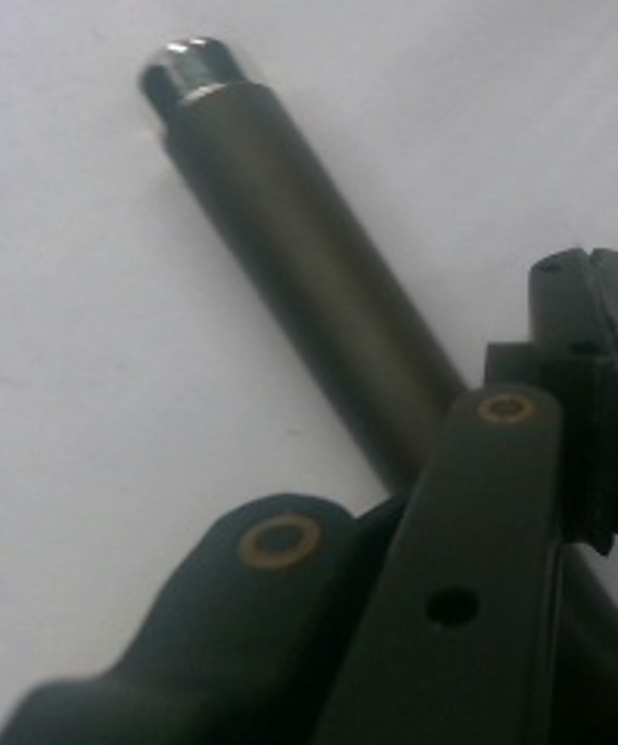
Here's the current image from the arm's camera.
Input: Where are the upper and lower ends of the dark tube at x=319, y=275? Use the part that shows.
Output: x=168, y=45 and x=444, y=466
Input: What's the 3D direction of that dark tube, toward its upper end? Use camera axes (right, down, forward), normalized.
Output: (-0.52, -0.83, 0.19)
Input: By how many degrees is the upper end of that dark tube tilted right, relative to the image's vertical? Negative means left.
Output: -33
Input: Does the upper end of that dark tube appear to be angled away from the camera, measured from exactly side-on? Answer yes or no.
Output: Yes.
